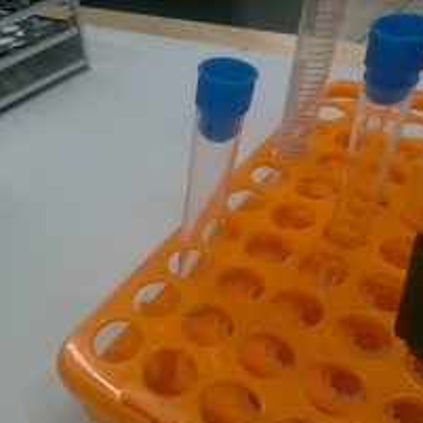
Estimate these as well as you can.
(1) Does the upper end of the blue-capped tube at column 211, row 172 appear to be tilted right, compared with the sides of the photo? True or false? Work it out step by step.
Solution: Ends: upper column 233, row 59; lower column 190, row 276
Result: True
